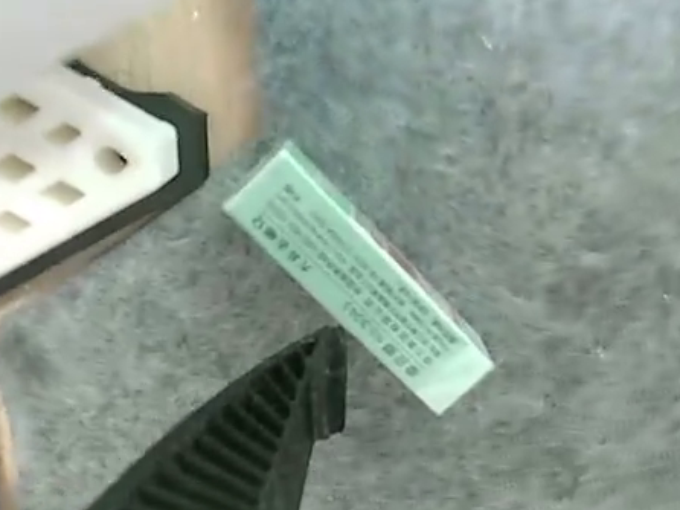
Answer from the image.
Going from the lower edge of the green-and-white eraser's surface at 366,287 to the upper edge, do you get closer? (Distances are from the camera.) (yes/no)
yes
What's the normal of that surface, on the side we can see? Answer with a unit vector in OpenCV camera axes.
[0.00, 0.27, -0.96]
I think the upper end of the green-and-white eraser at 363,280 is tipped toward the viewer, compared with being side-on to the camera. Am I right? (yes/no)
yes
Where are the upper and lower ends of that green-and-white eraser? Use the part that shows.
255,170 and 470,390
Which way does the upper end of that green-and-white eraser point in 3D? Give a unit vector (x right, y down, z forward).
[-0.68, -0.70, -0.20]
